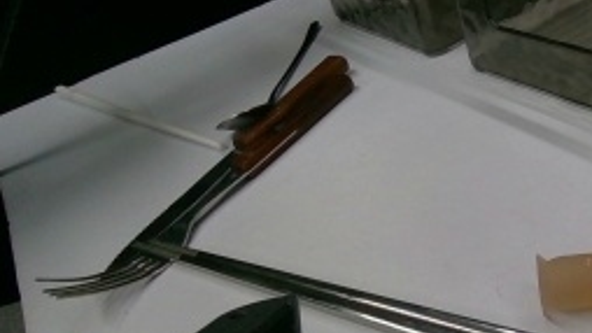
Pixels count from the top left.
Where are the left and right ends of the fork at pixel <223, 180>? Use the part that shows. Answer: <79, 313> and <348, 65>
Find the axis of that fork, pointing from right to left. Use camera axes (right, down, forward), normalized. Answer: (-0.63, 0.65, -0.43)
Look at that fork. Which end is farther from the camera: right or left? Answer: Right.
